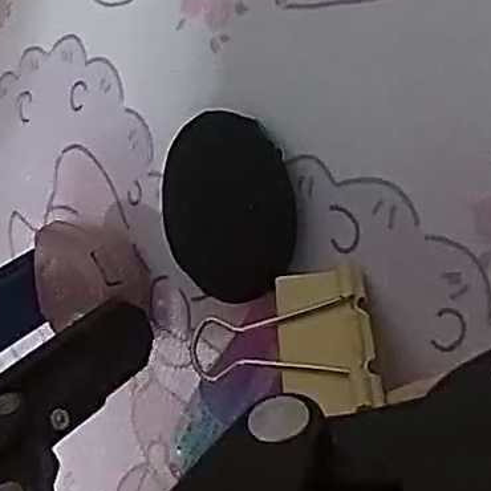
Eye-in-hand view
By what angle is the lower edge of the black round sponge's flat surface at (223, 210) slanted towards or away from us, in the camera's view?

7° away

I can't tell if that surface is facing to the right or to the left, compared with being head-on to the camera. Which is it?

Left

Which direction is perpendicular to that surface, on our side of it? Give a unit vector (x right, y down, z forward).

x=-0.67, y=0.13, z=-0.73

